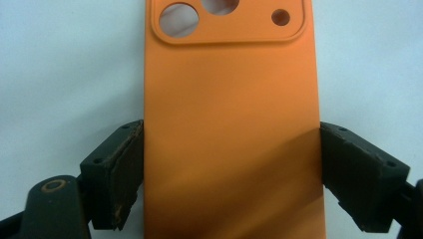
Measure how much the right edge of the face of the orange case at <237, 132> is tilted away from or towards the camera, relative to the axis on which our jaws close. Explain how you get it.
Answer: Normal (right, down, forward): (0.01, -0.04, -1.00)
Line between the fingertips: (1.00, 0.00, 0.00)
Result: 0 deg.
